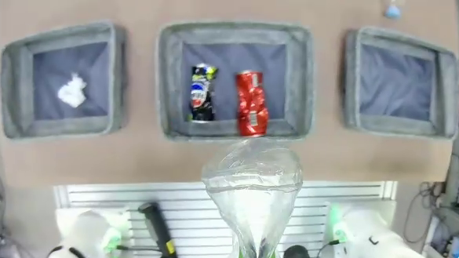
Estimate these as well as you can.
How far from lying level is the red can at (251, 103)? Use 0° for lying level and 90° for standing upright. 1°
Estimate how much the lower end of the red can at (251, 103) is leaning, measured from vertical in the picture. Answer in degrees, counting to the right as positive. 6
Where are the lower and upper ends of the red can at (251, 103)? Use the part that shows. (255, 135) and (248, 70)
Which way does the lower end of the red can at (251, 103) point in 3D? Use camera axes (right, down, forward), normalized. x=0.12, y=0.98, z=0.16
